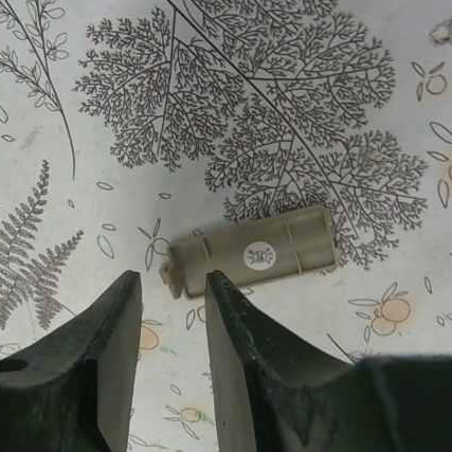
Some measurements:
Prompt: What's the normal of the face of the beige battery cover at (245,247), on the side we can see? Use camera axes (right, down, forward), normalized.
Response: (-0.07, 0.44, -0.90)

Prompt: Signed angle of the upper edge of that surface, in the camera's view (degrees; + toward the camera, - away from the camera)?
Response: 29

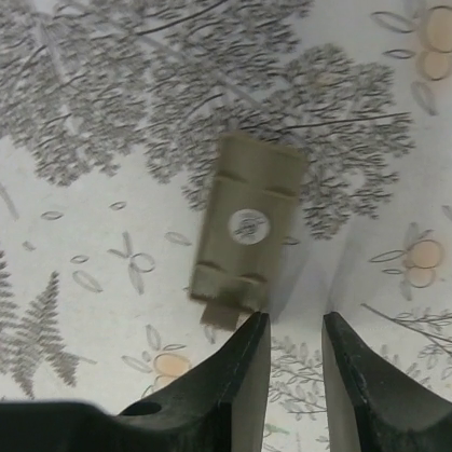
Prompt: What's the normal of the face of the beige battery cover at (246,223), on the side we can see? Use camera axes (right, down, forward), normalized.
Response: (-0.18, 0.42, -0.89)

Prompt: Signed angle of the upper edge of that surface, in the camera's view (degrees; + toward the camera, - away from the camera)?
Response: 25

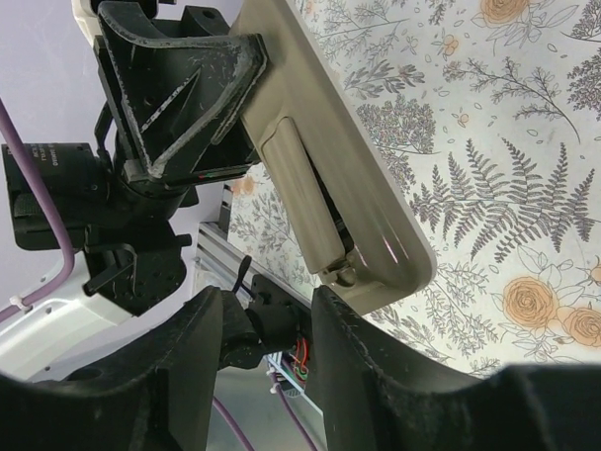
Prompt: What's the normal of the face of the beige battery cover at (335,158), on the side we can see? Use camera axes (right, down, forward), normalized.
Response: (-0.45, 0.01, -0.90)

